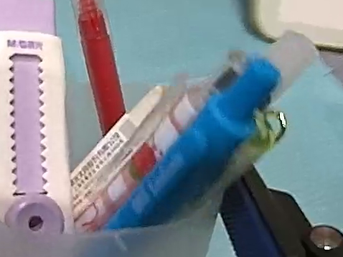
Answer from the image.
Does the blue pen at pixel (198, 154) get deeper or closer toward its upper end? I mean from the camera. closer
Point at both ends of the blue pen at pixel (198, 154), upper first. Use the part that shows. (273, 64) and (117, 239)
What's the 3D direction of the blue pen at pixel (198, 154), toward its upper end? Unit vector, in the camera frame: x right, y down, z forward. (0.56, -0.69, -0.46)
